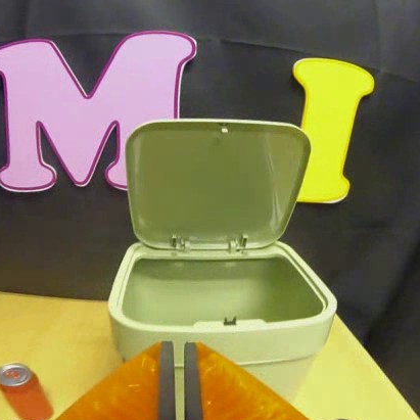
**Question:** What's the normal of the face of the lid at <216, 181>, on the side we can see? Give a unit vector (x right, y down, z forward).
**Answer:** [0.08, 0.53, -0.85]

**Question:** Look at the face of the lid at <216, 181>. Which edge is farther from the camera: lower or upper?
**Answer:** lower

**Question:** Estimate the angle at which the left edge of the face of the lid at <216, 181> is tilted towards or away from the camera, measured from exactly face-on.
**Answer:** 6 degrees towards

